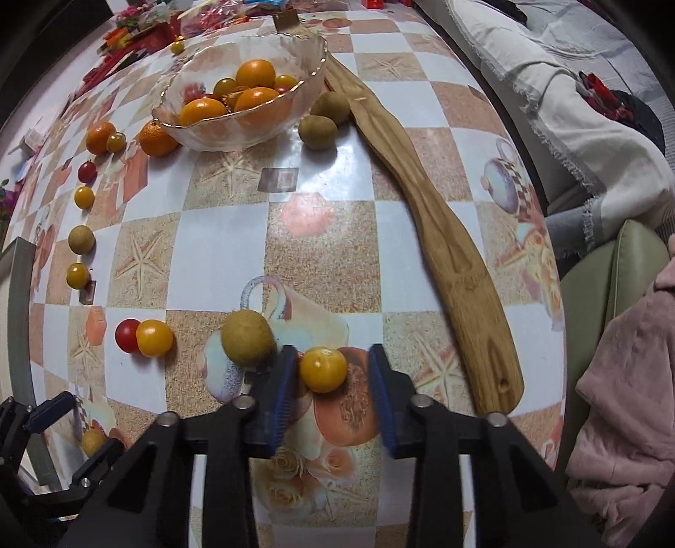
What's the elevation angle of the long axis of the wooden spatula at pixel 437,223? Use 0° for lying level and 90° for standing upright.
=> 1°.
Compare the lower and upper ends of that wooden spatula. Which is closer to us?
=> Lower.
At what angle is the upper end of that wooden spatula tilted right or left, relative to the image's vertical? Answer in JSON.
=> {"direction": "left", "degrees": 26}
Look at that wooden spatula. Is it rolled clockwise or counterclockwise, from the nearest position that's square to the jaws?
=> Counterclockwise.
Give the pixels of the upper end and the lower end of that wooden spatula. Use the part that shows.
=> 325,56 and 503,414
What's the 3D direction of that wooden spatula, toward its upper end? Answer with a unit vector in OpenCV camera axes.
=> [-0.32, -0.91, 0.26]
